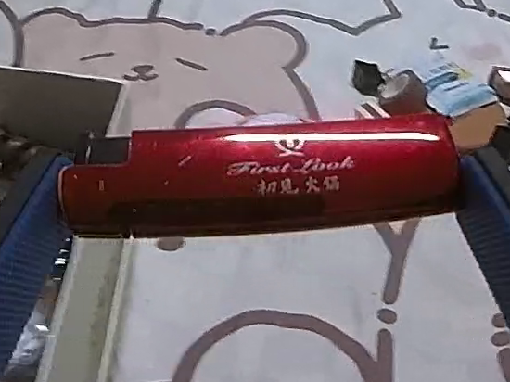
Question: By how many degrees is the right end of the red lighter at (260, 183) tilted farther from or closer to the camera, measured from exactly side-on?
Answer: 4° farther

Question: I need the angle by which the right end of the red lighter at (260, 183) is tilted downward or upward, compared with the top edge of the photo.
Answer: 5° up

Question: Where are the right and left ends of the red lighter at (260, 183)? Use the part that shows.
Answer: (460, 160) and (58, 192)

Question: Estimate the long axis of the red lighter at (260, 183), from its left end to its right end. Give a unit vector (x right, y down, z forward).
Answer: [1.00, -0.08, 0.06]

